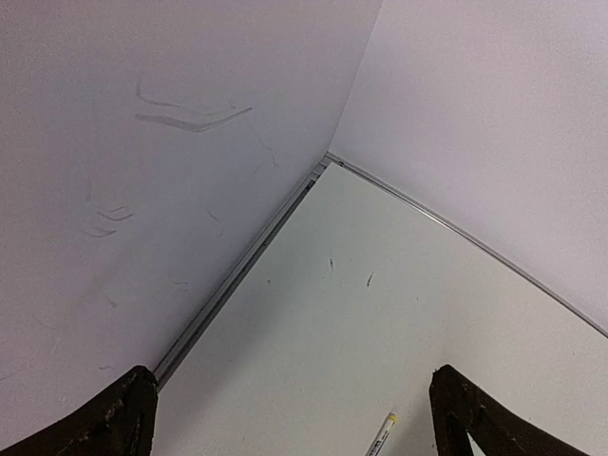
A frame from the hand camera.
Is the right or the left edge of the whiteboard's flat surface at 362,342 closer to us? Left
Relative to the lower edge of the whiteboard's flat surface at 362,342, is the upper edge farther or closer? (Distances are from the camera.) Farther
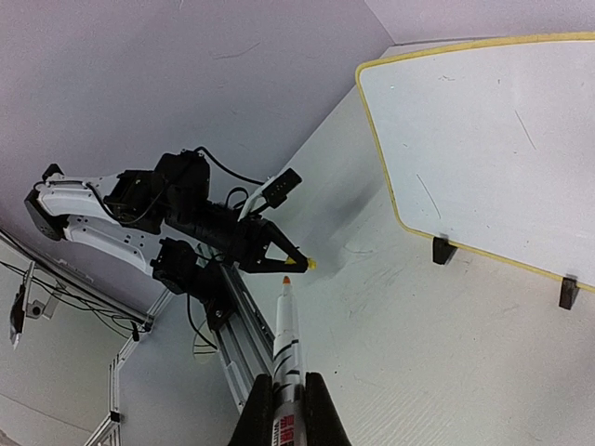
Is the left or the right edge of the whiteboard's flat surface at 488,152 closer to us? Right
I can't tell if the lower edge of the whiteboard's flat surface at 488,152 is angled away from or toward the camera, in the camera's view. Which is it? Away
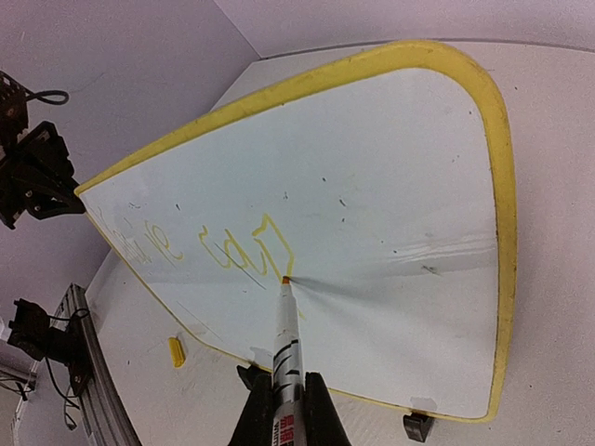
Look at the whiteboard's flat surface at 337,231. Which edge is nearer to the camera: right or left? Right
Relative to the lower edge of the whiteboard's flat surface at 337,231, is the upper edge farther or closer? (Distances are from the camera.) Closer
